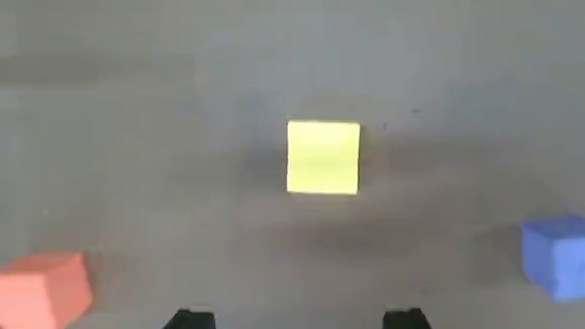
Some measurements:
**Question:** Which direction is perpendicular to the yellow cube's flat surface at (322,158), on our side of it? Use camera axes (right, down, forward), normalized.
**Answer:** [-0.11, 0.11, -0.99]

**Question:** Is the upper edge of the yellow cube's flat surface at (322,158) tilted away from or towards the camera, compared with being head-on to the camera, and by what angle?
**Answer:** towards by 5 degrees

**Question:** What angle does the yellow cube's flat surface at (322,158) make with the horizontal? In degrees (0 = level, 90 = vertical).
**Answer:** 2 degrees

